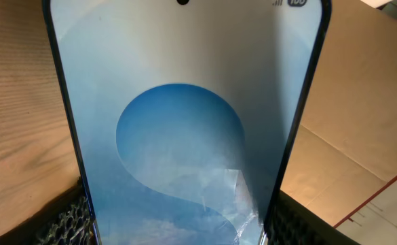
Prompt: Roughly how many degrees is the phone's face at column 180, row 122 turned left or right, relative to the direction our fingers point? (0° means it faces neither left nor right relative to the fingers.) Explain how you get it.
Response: Normal (right, down, forward): x=0.04, y=0.37, z=-0.93
Fingers: x=-0.07, y=-0.44, z=0.90
Result: 2° left

